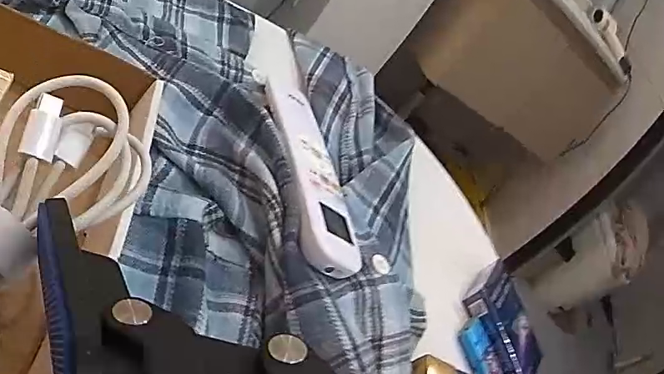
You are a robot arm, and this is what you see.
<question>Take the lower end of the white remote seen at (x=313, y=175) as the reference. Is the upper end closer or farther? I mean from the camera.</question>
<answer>Farther</answer>
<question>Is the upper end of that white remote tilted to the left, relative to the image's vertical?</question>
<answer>Yes</answer>
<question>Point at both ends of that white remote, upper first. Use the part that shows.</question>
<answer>(x=281, y=72) and (x=337, y=280)</answer>
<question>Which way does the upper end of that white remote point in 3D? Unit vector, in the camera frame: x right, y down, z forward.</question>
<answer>(-0.25, -0.72, 0.65)</answer>
